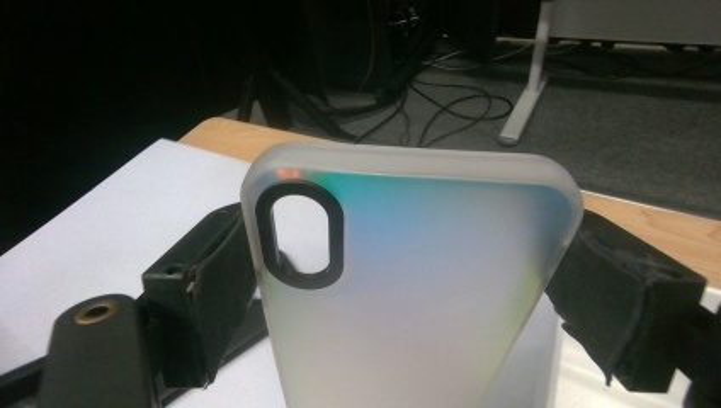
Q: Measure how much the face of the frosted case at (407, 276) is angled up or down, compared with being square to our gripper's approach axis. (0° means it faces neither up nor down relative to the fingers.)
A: 15 deg down.
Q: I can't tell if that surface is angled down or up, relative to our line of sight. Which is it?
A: Down.
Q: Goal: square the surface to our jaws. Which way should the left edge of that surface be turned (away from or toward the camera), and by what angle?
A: Turn it 2 deg toward the camera.
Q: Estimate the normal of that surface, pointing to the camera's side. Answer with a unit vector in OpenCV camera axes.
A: (-0.04, 0.54, -0.84)
